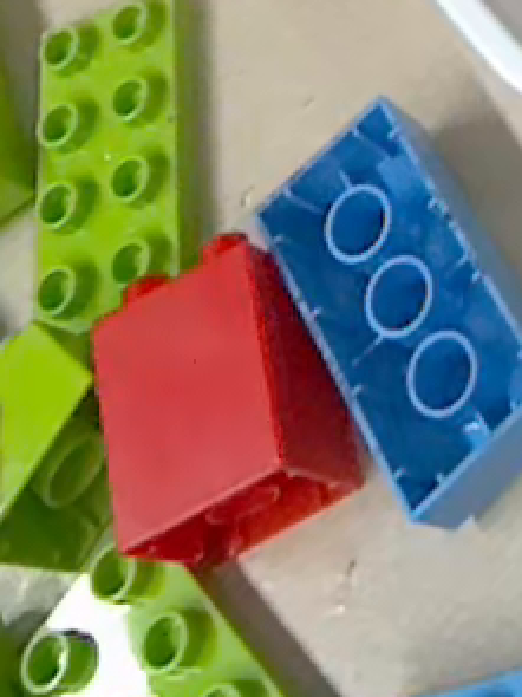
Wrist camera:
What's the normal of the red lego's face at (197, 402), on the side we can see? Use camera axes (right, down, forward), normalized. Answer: (-0.49, -0.19, -0.85)
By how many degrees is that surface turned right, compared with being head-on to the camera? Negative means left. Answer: -32
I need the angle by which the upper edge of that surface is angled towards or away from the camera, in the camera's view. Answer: Away by 12°
